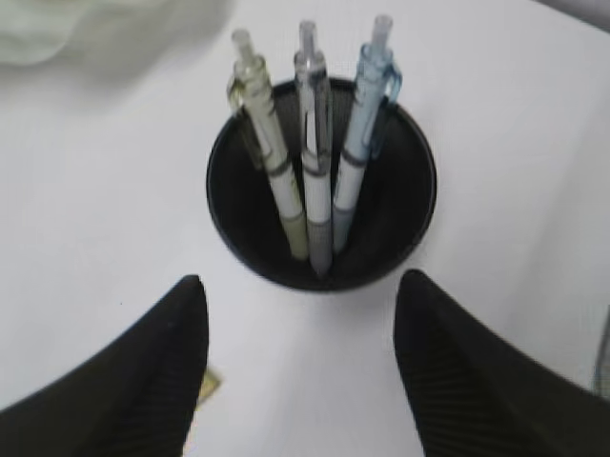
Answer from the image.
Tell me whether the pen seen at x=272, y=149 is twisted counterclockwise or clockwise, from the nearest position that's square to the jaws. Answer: Counterclockwise.
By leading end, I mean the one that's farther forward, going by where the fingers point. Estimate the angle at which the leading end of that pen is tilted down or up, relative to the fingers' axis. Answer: 60 degrees down.
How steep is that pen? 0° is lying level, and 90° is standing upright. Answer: 62 degrees.
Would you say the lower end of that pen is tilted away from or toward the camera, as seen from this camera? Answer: Away.
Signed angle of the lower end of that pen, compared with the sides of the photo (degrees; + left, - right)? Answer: -16
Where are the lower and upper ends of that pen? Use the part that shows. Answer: x=304, y=259 and x=238, y=29
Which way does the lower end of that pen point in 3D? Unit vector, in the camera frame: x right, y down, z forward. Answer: [0.14, 0.54, 0.83]
